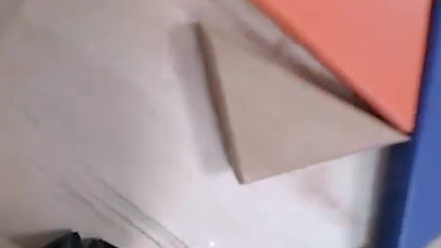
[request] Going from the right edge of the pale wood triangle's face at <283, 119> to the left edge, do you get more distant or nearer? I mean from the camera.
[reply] nearer
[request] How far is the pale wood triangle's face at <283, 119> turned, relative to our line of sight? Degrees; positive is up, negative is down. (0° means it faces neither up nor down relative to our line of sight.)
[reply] -15
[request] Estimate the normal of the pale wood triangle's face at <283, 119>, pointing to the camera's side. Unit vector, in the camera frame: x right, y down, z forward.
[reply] [0.17, 0.25, -0.95]
